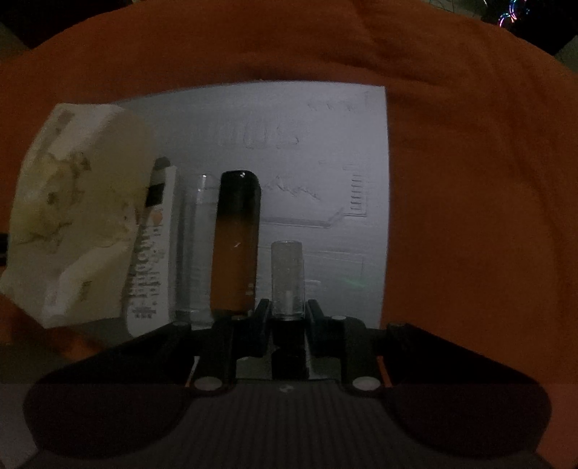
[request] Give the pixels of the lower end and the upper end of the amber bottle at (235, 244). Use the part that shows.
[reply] (231, 318) and (242, 170)
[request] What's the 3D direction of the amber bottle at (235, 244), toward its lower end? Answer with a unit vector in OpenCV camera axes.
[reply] [-0.05, 0.98, -0.17]
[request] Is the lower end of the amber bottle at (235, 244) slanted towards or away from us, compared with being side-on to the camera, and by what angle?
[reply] 7° towards us
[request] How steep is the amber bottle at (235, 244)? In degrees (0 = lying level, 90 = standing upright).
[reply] 3°
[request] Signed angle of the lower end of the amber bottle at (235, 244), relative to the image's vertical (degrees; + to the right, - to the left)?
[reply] -4
